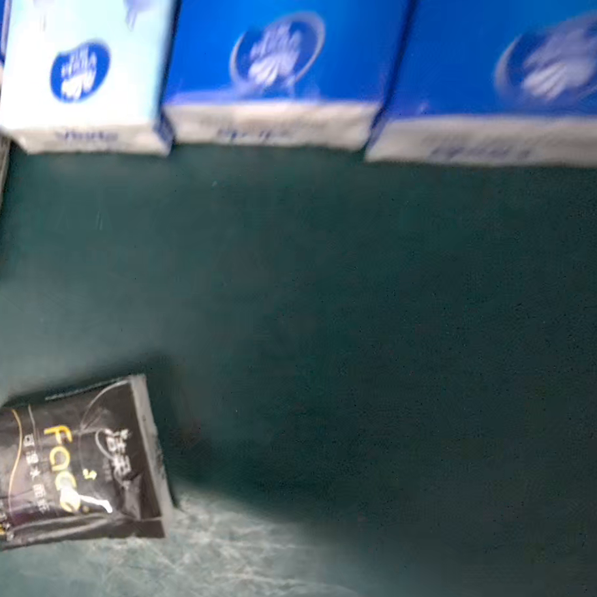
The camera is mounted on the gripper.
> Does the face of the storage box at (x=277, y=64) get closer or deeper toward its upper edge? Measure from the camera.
deeper
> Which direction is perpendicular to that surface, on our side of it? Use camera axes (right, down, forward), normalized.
[0.14, -0.08, -0.99]
